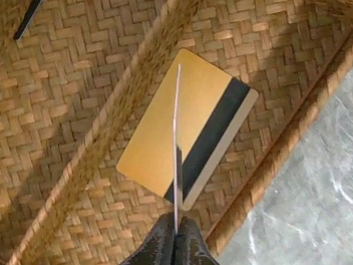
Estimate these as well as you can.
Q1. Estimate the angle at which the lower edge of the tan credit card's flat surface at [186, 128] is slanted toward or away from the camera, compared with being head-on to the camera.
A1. away from the camera by 7°

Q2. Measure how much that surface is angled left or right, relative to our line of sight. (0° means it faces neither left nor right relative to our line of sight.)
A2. left by 7°

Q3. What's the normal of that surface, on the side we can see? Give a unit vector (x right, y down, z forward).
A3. [-0.15, 0.13, -0.98]

